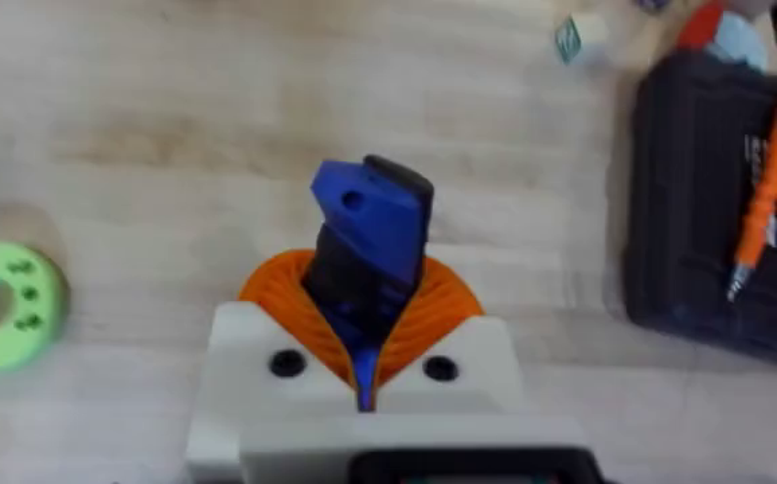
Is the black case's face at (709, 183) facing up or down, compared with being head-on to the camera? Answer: Up
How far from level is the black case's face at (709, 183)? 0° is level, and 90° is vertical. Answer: 3°
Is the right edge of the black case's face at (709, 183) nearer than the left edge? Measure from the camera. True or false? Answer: False
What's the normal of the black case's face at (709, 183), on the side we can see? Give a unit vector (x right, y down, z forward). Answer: x=0.16, y=-0.25, z=-0.95
